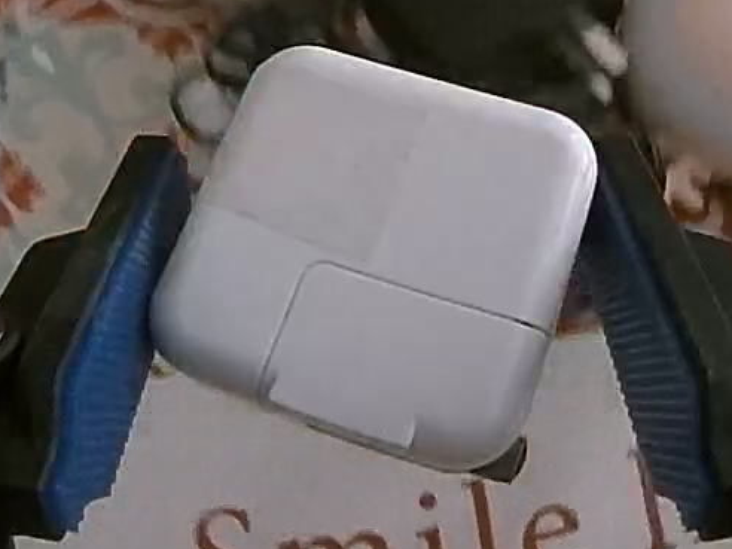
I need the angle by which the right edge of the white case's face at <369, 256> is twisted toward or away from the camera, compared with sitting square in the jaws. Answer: Toward by 4°.
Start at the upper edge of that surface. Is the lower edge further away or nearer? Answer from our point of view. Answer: Nearer.
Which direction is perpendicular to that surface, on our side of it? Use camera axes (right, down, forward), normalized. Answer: (-0.07, -0.22, -0.97)
